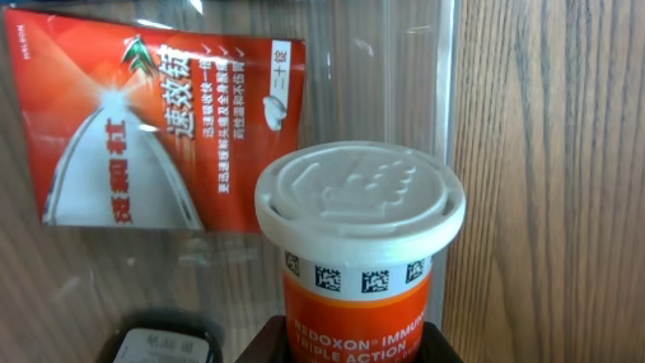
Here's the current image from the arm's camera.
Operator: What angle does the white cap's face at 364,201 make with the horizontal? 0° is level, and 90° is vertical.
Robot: 79°
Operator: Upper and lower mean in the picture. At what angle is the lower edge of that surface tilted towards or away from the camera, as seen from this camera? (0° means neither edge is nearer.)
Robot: 55° towards
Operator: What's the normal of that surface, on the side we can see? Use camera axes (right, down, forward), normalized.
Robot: x=-0.03, y=-0.84, z=-0.54
